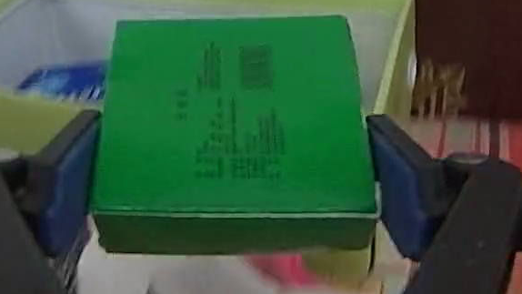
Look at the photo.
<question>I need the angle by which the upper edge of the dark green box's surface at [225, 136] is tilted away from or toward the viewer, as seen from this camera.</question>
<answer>38 degrees away from the viewer</answer>
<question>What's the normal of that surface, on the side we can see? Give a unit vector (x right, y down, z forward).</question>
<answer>(0.01, -0.61, -0.80)</answer>
